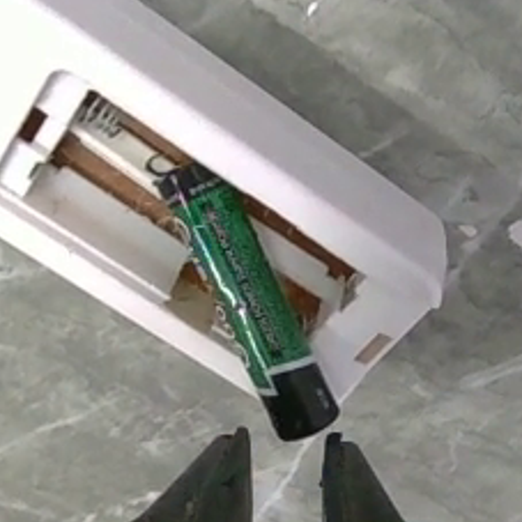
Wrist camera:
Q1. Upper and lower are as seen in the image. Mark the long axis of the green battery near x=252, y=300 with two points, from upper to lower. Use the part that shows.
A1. x=190, y=163 and x=313, y=434

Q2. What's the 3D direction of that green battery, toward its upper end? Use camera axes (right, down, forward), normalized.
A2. [-0.41, -0.91, -0.10]

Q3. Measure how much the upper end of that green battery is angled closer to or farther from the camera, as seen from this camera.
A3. closer by 8 degrees

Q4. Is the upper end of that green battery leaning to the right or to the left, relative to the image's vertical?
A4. left

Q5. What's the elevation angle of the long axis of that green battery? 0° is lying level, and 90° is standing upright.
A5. 21 degrees

